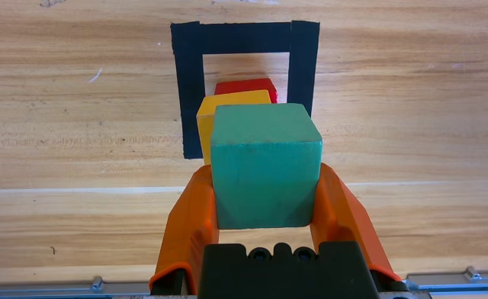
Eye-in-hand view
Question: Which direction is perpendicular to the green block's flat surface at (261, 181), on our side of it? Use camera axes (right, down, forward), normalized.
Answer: x=0.01, y=0.45, z=-0.89

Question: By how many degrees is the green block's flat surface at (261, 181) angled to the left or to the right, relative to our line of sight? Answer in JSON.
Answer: {"direction": "right", "degrees": 4}

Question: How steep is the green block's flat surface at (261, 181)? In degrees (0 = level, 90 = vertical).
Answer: 3°

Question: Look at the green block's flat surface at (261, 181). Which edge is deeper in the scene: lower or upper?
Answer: lower

